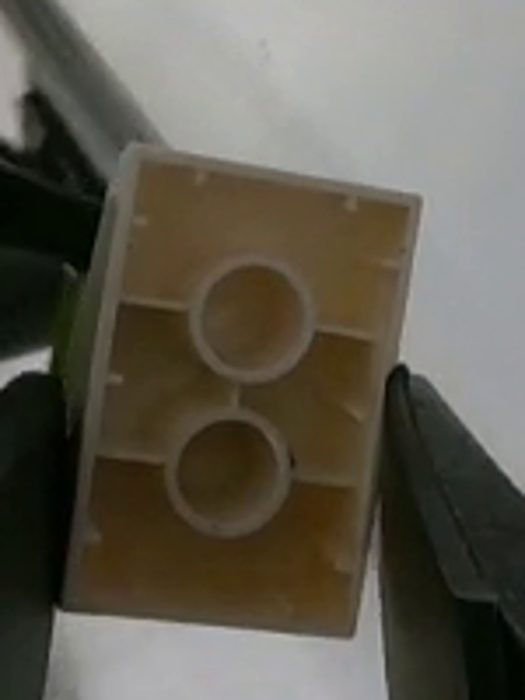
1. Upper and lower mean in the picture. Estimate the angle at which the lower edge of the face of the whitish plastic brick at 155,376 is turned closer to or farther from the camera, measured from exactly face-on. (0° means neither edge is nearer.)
1 deg farther from the camera
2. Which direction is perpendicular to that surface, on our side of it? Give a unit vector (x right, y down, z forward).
[0.14, 0.01, -0.99]
